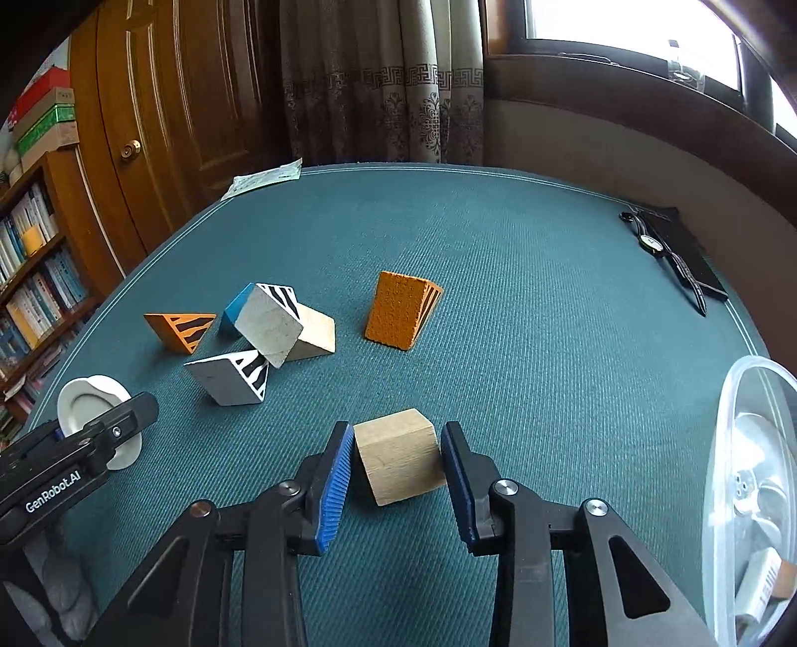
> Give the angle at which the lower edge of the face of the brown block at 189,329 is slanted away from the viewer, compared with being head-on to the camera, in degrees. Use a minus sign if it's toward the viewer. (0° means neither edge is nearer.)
6
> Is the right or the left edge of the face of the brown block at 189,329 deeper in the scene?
the right edge
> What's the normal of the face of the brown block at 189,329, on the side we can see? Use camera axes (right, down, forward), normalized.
x=0.98, y=0.09, z=-0.15
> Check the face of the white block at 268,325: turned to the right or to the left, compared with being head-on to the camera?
to the left
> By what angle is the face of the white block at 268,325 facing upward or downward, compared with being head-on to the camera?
1° downward
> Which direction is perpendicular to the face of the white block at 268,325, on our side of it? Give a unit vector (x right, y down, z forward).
x=-0.19, y=0.00, z=-0.98
